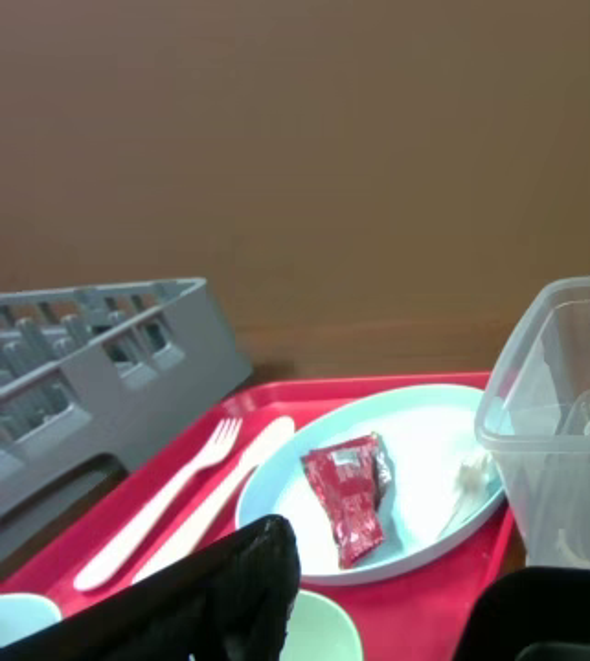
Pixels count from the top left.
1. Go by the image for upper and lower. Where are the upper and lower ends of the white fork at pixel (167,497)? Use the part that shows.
(241,420) and (77,589)
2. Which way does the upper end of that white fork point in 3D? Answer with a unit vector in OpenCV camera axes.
x=0.45, y=-0.46, z=0.77
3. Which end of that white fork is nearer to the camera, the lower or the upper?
lower
